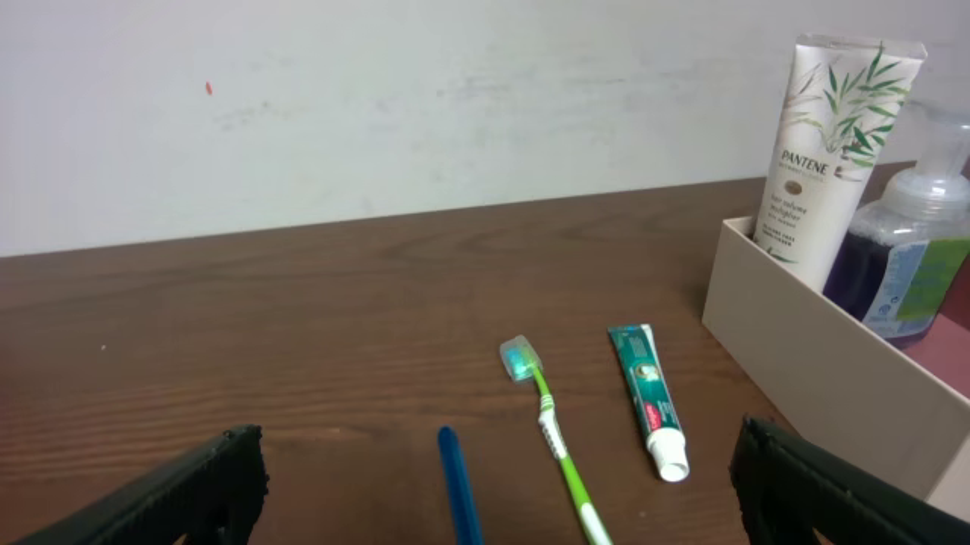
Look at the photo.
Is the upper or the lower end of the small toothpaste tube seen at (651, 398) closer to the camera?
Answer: lower
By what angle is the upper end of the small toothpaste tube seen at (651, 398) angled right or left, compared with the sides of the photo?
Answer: left by 17°
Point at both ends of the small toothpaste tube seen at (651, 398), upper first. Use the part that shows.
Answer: (628, 322) and (677, 481)
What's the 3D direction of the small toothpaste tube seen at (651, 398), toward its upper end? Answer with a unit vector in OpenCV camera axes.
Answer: [0.06, -0.52, 0.85]
